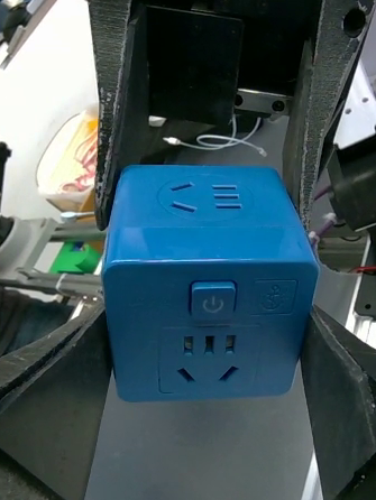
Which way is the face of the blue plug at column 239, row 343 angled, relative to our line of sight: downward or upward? Down.
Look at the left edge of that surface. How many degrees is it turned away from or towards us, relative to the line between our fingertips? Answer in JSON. {"direction": "towards", "degrees": 5}
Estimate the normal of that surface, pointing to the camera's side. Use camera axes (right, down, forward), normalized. (0.01, 0.57, -0.82)
